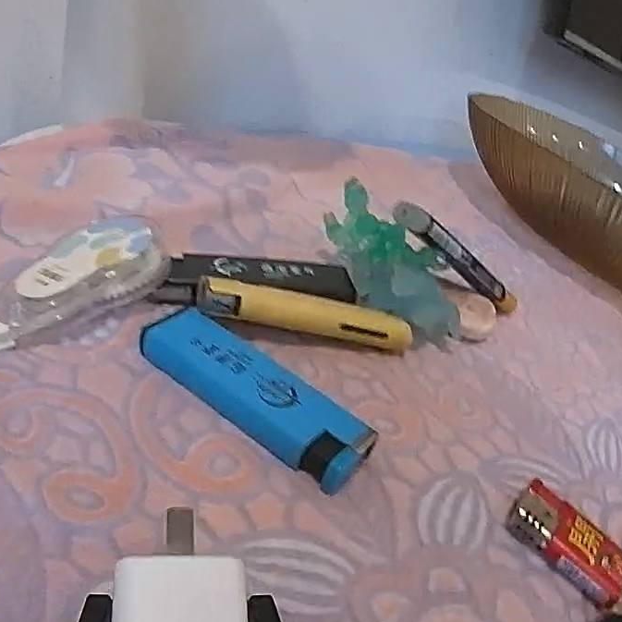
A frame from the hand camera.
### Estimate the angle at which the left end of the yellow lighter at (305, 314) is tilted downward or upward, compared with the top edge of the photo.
12 deg up

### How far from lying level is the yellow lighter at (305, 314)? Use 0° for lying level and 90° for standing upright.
6 deg

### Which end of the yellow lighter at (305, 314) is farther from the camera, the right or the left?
Right

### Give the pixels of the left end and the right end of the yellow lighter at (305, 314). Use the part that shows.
(196, 293) and (412, 339)

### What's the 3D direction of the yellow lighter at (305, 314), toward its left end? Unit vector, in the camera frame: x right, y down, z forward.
(-0.93, -0.19, -0.32)

